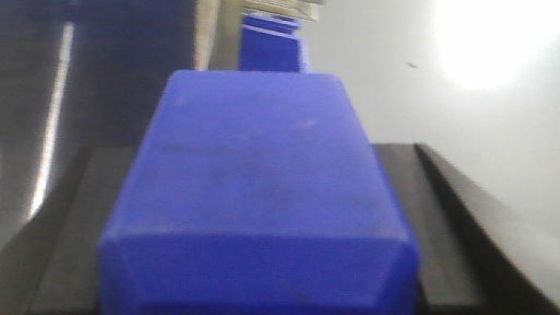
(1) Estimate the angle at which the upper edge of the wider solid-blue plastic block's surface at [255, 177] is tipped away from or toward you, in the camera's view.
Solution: Away by 55°
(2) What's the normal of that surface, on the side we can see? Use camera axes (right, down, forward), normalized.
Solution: x=0.02, y=-0.84, z=-0.54
